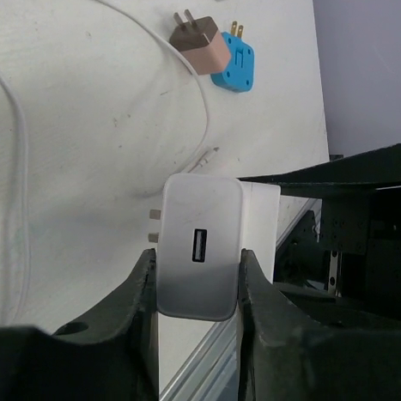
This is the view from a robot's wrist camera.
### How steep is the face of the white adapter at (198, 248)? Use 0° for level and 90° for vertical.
53°

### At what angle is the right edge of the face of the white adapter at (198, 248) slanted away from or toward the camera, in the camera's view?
toward the camera by 2°

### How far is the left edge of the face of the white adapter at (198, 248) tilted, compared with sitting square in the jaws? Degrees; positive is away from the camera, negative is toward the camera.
-2

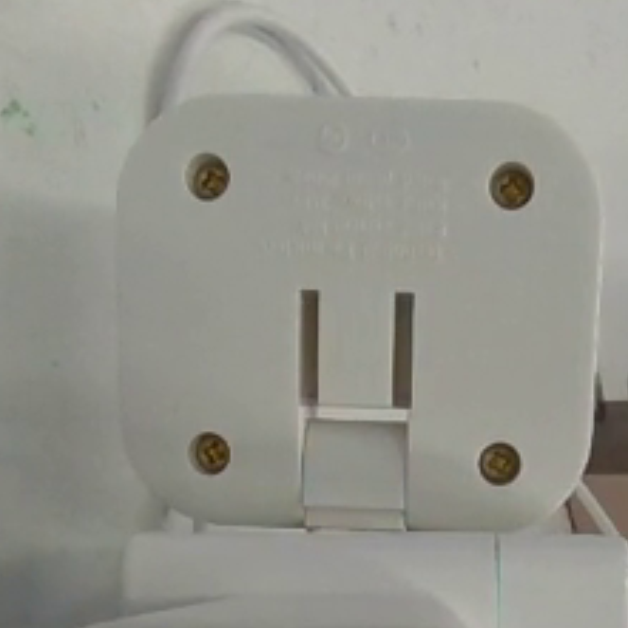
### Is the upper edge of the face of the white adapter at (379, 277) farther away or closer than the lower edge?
farther away

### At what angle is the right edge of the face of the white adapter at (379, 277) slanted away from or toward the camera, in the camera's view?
toward the camera by 1°

